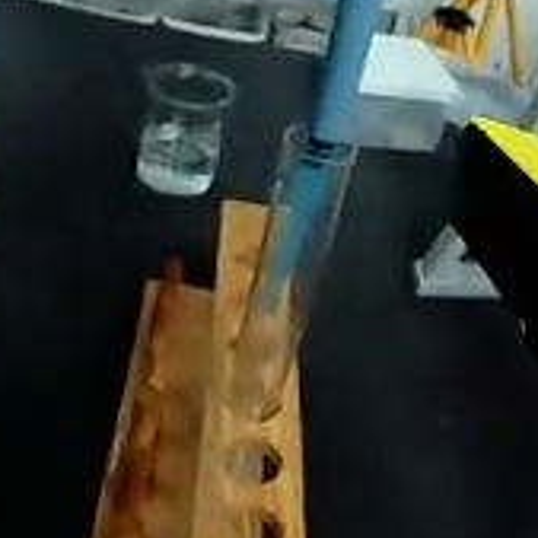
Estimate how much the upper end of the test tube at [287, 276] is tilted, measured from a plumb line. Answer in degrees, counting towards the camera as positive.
0
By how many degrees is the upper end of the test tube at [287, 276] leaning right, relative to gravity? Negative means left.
-2
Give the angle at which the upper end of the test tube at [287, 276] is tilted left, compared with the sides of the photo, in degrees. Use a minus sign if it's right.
-15
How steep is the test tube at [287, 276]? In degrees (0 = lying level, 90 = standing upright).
88°
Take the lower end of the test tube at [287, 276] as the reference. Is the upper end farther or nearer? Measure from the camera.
Nearer
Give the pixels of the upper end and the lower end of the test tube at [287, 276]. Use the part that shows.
[324, 133] and [245, 416]
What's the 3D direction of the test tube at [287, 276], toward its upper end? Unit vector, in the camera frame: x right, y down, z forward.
(0.17, -0.75, -0.64)
